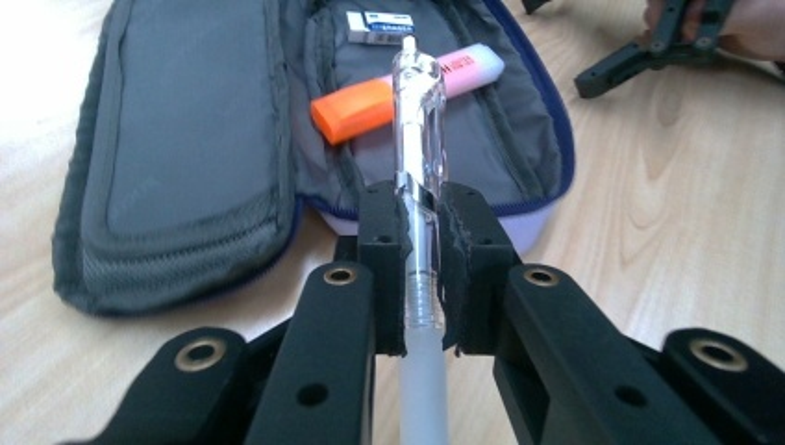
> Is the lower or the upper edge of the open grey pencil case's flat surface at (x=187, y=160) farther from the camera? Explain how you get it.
Normal (right, down, forward): (-0.11, -0.41, -0.91)
Result: upper
